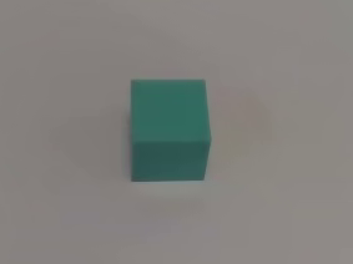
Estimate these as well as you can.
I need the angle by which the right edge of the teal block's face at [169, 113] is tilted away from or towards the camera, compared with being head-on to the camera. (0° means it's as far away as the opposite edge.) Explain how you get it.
Normal (right, down, forward): (0.06, -0.57, -0.82)
Result: 4 degrees away

